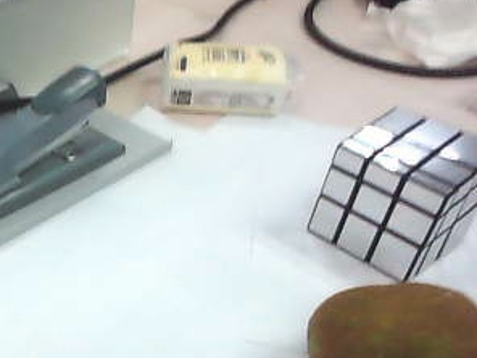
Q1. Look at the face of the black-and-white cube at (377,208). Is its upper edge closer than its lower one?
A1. yes

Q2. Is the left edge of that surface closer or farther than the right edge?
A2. farther

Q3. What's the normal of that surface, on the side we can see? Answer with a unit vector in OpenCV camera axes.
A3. x=-0.57, y=0.36, z=-0.74

